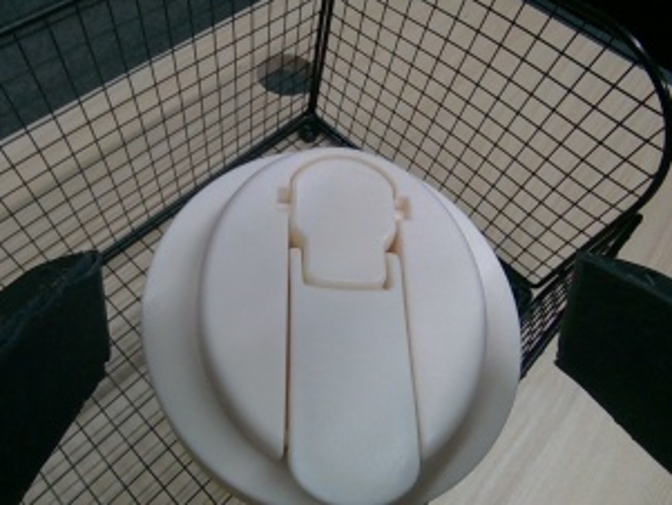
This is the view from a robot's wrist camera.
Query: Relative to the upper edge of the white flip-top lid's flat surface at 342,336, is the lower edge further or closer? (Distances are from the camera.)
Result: closer
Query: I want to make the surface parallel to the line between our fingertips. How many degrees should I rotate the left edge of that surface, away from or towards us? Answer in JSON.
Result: {"turn": "away", "degrees": 4}
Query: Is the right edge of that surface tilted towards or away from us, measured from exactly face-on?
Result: away
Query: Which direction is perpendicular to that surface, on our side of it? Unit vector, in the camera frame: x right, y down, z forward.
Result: x=0.15, y=-0.47, z=-0.87
